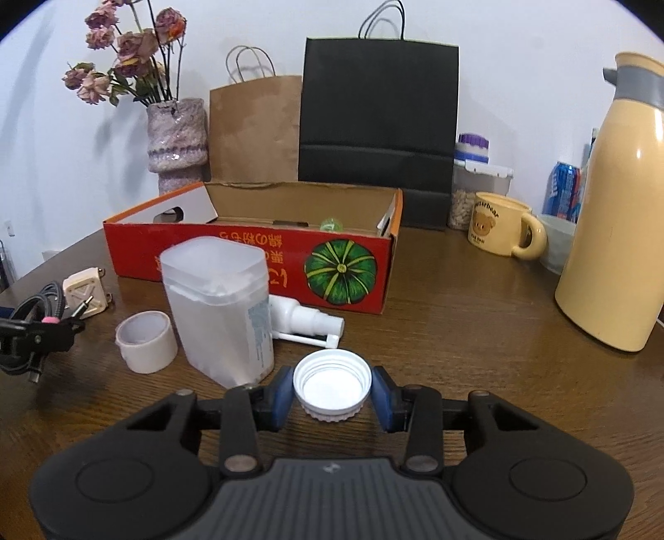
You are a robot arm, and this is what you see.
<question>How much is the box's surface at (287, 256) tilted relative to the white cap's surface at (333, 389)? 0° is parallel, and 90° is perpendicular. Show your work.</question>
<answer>Normal (right, down, forward): [-0.22, 0.45, -0.86]
Other normal: [-0.02, -0.88, -0.47]
Result: 89°</answer>
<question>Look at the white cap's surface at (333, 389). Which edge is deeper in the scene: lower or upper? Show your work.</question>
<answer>Normal (right, down, forward): [-0.02, -0.88, -0.47]
Result: upper</answer>
